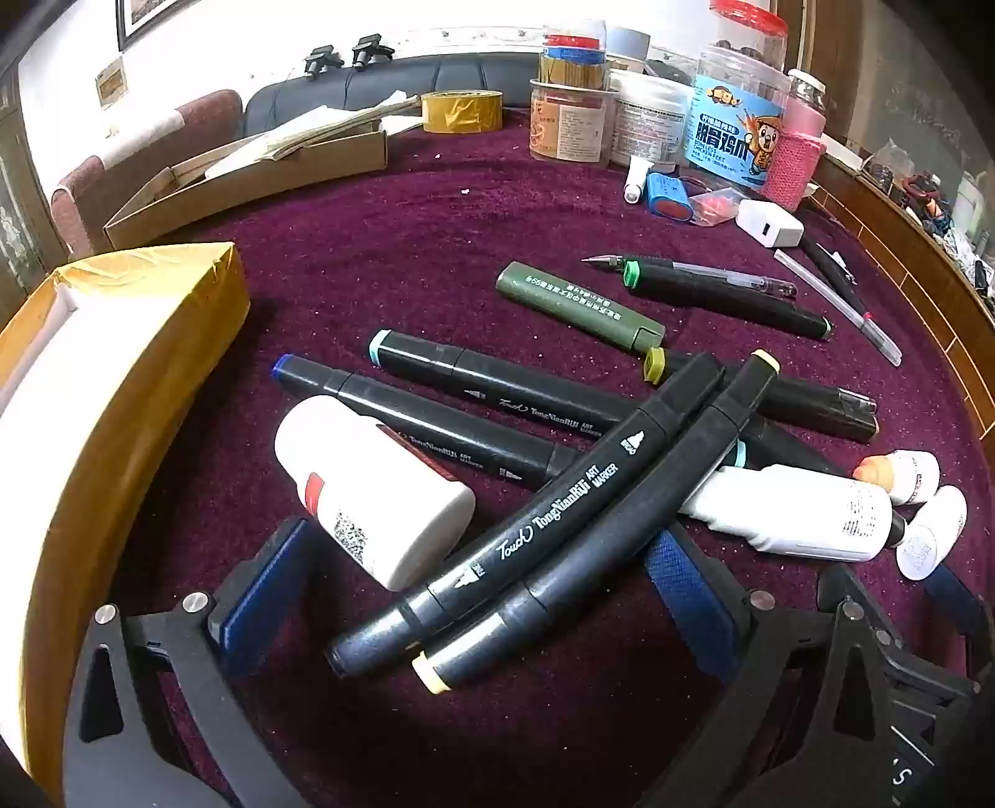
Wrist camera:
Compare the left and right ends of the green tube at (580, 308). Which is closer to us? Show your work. Ends: right (660, 345); left (499, 275)
Axis, left to right (right, down, forward): x=0.86, y=0.44, z=-0.25
Result: Right
